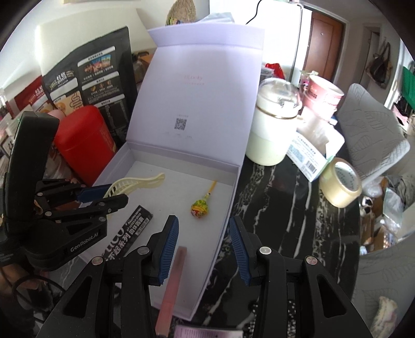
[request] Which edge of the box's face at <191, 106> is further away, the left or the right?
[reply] the left edge
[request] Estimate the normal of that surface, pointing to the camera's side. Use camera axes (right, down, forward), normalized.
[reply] x=-0.21, y=0.03, z=-0.98
